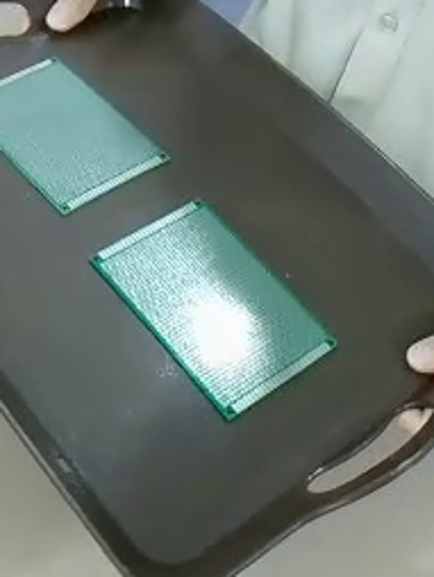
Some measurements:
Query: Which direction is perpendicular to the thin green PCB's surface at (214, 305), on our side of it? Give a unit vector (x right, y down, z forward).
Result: (0.15, -0.55, -0.82)
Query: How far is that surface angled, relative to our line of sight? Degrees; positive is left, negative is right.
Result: -10
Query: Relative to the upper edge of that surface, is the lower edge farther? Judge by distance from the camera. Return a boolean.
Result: false
